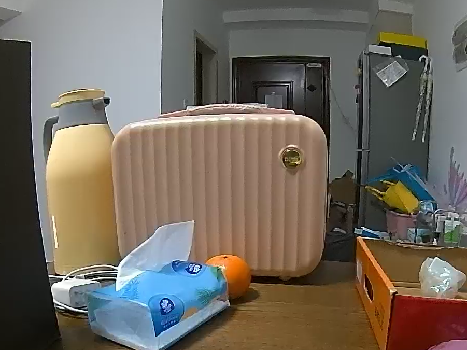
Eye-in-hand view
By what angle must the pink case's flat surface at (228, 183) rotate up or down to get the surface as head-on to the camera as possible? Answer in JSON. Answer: {"turn": "up", "degrees": 5}
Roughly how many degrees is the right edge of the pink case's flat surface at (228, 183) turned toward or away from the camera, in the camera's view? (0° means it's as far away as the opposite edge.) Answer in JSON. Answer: {"direction": "toward", "degrees": 10}
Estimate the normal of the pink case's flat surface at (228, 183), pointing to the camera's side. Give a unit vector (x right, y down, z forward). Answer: [-0.16, 0.06, -0.99]
